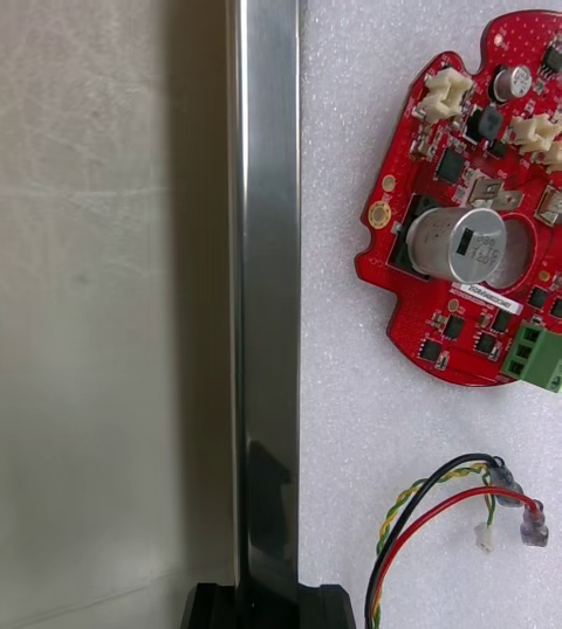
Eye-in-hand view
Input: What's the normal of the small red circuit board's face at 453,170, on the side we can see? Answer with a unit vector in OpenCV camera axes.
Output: x=0.31, y=0.11, z=-0.95
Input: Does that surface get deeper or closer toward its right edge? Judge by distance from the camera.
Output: Deeper.
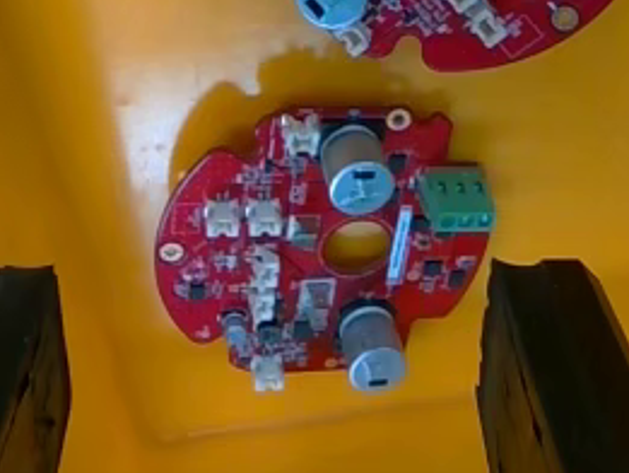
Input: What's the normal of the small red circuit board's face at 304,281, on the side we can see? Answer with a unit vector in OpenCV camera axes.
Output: x=0.18, y=0.67, z=-0.72
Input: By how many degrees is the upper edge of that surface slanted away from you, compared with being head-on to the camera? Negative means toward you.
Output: -45
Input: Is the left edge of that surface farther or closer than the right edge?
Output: Closer.
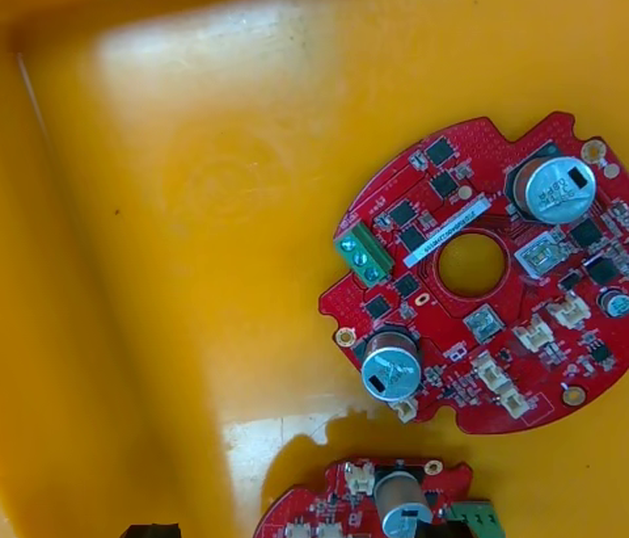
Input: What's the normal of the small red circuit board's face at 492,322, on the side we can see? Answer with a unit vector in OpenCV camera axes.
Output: x=-0.15, y=0.20, z=-0.97
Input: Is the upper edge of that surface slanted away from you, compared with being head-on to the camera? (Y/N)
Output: N
